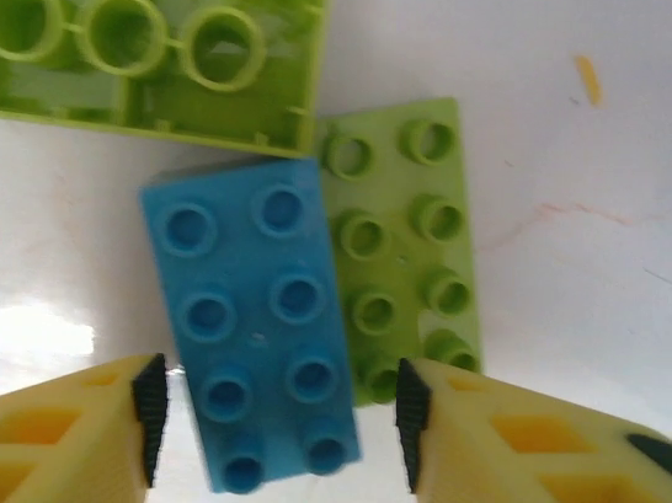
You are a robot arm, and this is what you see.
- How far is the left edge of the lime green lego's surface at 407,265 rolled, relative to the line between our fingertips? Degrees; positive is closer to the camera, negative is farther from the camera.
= 7
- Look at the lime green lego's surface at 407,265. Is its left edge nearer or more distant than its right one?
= nearer
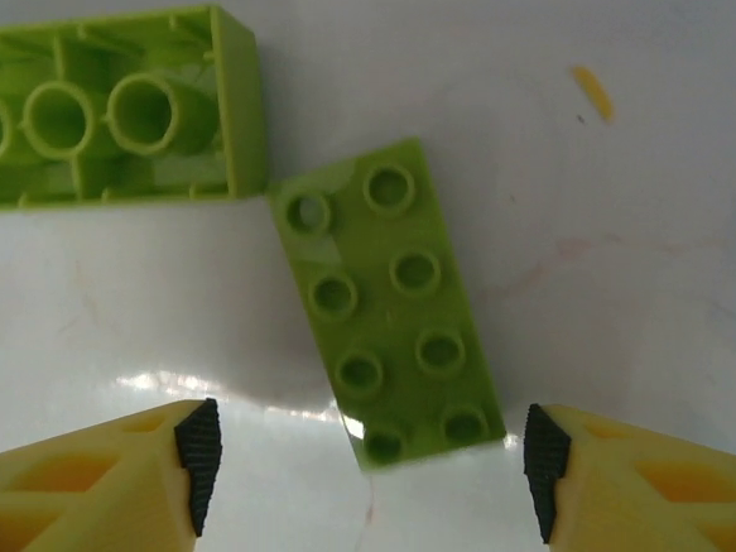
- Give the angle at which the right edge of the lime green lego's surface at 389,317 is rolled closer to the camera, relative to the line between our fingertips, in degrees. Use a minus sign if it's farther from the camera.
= 7
